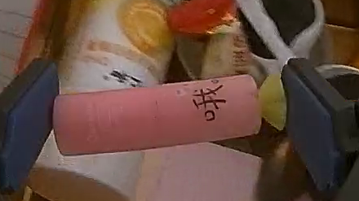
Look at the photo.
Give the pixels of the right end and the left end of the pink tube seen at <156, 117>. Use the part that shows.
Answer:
<258, 100> and <53, 130>
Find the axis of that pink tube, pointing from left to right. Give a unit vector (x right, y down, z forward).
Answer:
(0.98, -0.15, 0.14)
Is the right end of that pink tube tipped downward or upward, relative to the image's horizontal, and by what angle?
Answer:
upward by 8 degrees
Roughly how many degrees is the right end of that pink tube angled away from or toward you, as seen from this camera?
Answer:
away from me by 6 degrees
